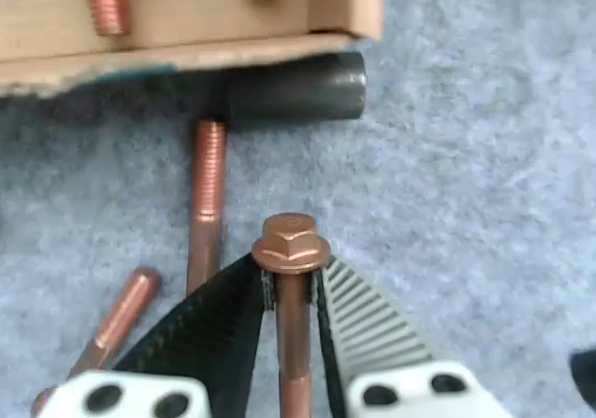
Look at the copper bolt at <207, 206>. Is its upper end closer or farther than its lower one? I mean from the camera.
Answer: Closer.
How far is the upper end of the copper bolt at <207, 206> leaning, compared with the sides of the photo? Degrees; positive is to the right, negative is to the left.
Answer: 4
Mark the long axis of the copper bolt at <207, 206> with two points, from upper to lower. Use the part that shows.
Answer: <213, 120> and <201, 294>
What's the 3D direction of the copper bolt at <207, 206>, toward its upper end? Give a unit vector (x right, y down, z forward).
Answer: x=0.12, y=-0.93, z=-0.33
